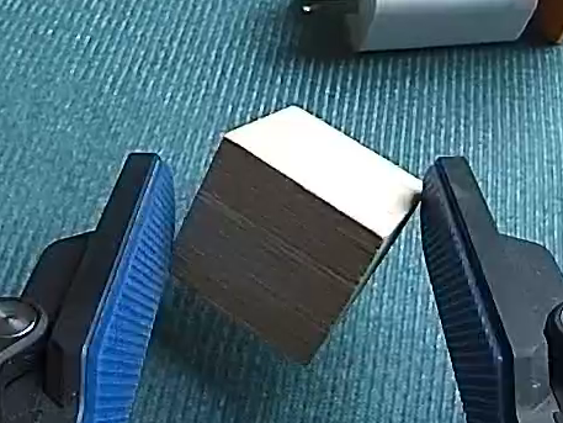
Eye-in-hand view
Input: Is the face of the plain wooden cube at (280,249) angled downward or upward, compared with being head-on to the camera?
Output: Downward
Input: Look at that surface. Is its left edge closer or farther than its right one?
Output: Farther
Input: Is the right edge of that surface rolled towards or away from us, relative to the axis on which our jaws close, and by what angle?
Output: 29 deg towards us
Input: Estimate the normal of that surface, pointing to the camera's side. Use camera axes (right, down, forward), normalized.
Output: (-0.48, 0.44, -0.76)
